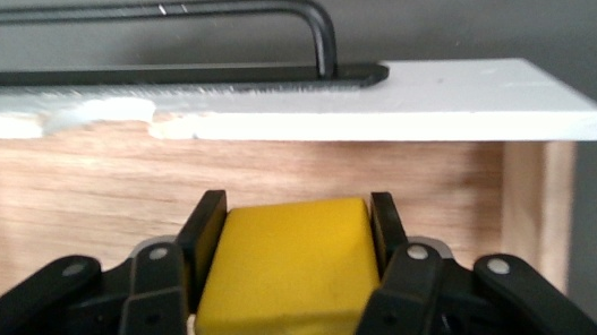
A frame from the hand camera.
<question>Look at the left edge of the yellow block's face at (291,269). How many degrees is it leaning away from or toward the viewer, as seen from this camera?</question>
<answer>Away by 8°</answer>
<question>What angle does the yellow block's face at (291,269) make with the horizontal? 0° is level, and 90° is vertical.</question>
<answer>85°</answer>
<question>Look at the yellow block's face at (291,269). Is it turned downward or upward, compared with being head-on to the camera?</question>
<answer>Up</answer>
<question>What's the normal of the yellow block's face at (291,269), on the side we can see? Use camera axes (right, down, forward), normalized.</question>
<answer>x=-0.09, y=-0.85, z=-0.52</answer>
